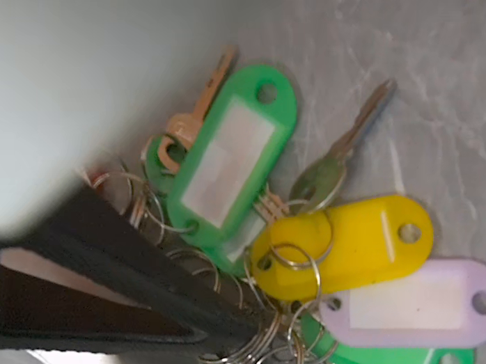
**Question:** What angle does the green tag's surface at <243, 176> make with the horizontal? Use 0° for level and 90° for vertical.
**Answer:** 7°

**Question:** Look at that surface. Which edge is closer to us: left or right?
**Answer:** the right edge

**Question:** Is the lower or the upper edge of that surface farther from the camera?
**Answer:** the upper edge

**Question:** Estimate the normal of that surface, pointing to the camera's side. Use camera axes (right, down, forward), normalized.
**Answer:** [-0.23, -0.34, -0.91]

